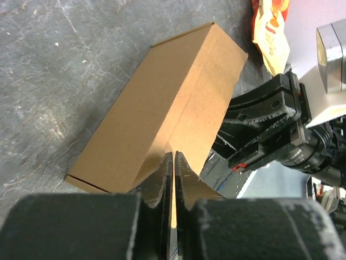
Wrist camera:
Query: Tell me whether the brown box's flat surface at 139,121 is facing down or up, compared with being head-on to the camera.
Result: Up.
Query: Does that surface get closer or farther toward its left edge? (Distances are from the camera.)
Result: Farther.
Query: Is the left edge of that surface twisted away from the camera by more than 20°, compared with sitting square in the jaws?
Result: Yes.
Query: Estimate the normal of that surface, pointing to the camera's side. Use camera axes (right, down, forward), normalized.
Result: (-0.56, -0.56, -0.61)
